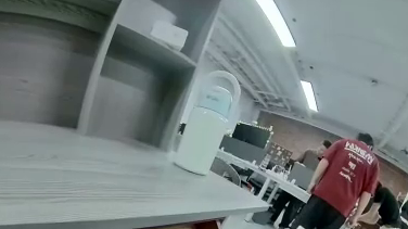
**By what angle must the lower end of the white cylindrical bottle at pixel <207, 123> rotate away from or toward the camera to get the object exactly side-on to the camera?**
turn it away from the camera by 11°

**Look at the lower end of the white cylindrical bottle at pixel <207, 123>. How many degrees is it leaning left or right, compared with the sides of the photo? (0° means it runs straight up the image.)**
left by 22°

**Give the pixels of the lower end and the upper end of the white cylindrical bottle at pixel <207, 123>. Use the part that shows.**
<188, 170> and <228, 73>

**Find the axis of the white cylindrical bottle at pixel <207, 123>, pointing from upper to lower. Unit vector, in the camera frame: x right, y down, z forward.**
[-0.37, 0.90, -0.22]

